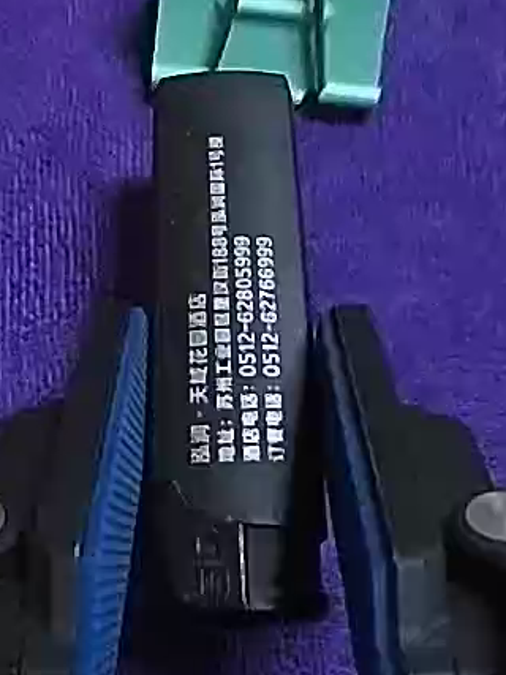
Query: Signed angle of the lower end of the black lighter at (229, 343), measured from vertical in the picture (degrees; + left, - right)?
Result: -3
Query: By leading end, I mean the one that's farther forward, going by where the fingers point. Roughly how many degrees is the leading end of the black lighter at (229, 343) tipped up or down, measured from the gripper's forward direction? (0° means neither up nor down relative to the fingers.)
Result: up by 40 degrees
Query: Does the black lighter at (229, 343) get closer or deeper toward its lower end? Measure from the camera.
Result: closer
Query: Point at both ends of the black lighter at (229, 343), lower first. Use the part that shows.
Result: (242, 614) and (217, 71)
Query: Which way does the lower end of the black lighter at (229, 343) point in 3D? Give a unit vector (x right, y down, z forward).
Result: (0.05, 0.94, -0.34)
